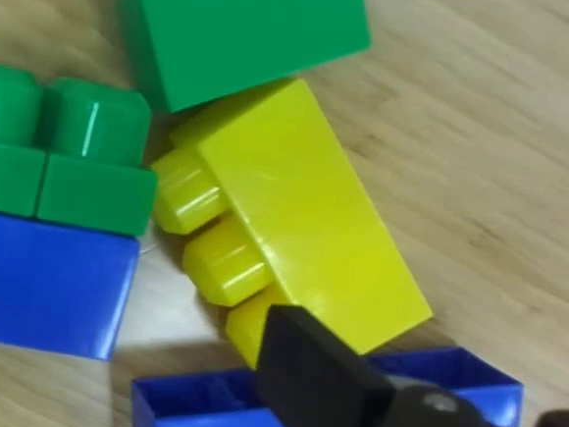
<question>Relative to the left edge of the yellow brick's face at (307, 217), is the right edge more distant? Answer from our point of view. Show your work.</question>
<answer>Normal (right, down, forward): (0.39, 0.21, -0.90)
Result: yes</answer>
